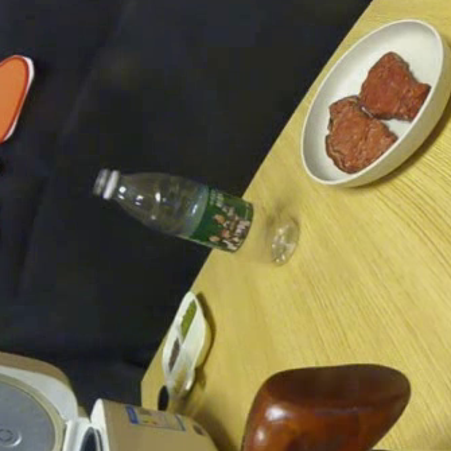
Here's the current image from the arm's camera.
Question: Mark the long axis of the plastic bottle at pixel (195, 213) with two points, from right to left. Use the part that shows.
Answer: (294, 247) and (96, 181)

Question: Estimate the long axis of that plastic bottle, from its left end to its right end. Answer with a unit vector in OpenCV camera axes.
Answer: x=0.91, y=0.36, z=0.21

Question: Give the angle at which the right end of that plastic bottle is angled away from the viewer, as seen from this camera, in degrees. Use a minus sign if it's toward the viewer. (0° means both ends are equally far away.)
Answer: 8

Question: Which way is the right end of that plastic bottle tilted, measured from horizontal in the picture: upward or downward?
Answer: down

